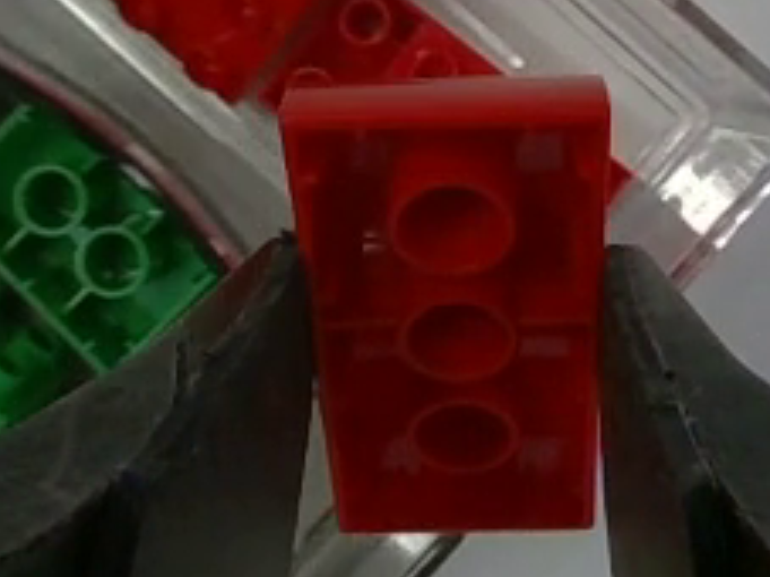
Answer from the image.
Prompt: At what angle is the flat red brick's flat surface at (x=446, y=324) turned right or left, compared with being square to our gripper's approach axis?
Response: 0°.

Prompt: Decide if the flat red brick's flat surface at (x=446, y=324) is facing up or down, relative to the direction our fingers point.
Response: Up.

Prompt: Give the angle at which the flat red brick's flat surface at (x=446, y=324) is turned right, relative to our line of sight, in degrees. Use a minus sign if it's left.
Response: -3

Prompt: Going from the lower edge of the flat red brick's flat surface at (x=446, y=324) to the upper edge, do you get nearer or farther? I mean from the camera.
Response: Nearer.

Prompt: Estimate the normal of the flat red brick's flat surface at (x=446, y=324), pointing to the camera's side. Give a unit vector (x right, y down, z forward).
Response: [-0.08, 0.63, -0.78]

